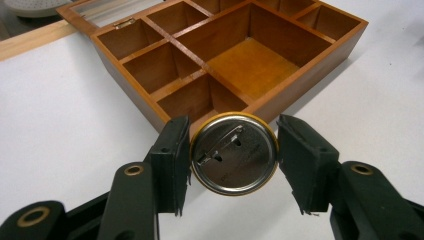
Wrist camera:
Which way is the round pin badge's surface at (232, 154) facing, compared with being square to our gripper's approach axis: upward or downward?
up

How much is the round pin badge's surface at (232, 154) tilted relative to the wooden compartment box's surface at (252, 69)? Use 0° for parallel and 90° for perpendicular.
37 degrees

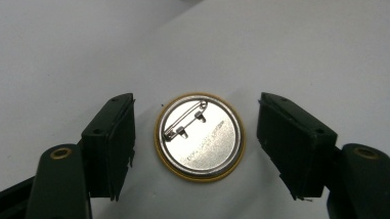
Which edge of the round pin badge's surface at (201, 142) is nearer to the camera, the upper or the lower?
lower

